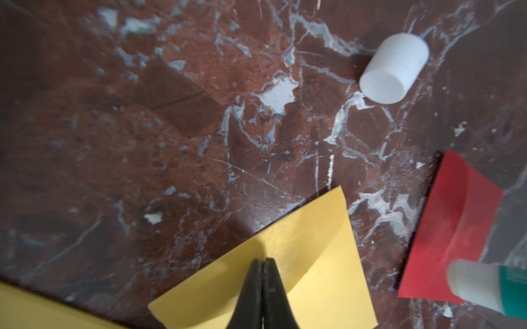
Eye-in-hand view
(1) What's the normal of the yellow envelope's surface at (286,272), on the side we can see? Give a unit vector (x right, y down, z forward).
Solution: (0.34, 0.11, -0.93)
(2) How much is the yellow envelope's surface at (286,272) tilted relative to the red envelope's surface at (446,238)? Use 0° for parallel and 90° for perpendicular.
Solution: 3 degrees
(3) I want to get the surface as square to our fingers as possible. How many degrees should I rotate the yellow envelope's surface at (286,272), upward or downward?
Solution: turn it downward by 20 degrees
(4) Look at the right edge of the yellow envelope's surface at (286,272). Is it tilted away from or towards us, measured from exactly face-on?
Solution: away from us
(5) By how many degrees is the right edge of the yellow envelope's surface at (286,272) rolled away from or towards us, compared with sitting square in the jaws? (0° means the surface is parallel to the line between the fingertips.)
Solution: away from us by 19 degrees
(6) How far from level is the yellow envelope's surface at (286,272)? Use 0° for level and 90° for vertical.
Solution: 1 degree
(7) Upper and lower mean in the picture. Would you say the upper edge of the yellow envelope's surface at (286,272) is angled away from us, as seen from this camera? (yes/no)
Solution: no
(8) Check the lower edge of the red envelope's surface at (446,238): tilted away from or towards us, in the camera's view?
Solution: away from us
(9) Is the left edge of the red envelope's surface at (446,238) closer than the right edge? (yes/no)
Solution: yes
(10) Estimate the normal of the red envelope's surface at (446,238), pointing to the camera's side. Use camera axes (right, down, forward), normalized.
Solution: (0.37, 0.14, -0.92)
